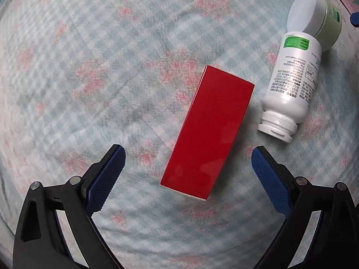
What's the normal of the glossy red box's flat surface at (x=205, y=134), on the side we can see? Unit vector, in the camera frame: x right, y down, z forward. (-0.06, 0.18, -0.98)
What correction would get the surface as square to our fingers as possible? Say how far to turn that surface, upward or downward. turn it 17 deg down
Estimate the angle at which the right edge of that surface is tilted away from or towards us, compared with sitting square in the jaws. 1 deg towards
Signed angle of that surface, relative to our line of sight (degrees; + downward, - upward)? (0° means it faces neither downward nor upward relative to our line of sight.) 10
